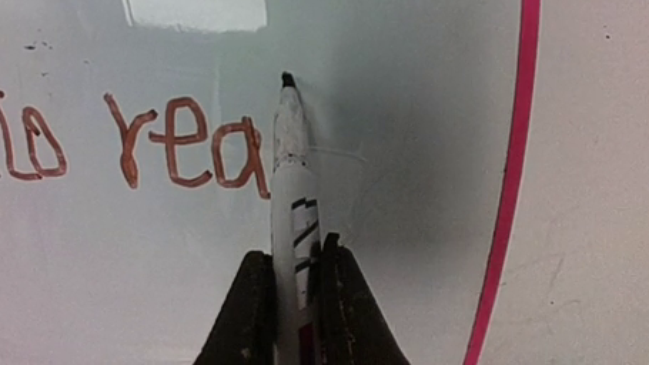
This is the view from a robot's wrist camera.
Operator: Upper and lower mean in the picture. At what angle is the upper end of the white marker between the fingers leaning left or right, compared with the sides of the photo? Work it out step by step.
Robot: Ends: upper 286,73; lower 302,364
Result: 3° left
